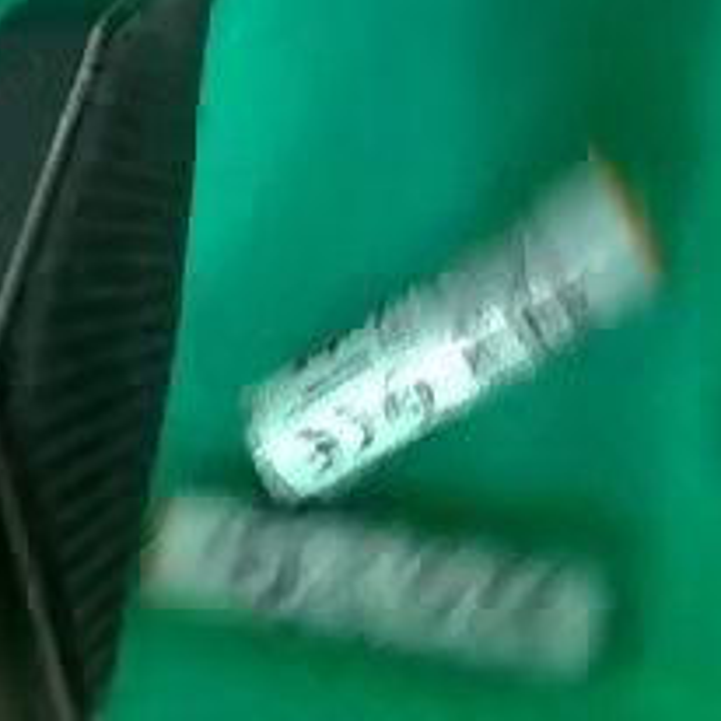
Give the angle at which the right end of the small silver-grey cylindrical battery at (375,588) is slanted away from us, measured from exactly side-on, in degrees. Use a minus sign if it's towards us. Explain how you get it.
Ends: right (608,637); left (150,540)
Axis, left to right (right, down, forward): (0.98, 0.20, 0.08)
Result: 7

